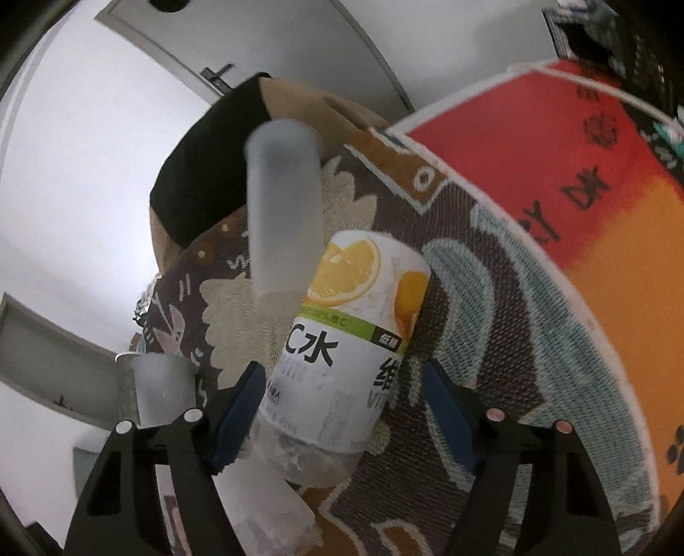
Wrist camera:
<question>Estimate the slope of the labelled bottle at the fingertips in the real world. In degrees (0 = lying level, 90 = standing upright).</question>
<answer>2 degrees</answer>
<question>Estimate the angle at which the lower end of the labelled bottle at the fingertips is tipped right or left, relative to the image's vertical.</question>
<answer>Left by 21 degrees</answer>
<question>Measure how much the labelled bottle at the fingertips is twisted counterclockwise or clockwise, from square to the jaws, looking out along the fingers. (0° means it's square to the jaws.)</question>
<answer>Clockwise by 23 degrees</answer>
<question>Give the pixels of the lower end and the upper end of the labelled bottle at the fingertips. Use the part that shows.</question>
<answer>(291, 482) and (385, 235)</answer>
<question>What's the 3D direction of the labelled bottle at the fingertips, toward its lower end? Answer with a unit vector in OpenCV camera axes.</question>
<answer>[-0.35, 0.90, -0.24]</answer>
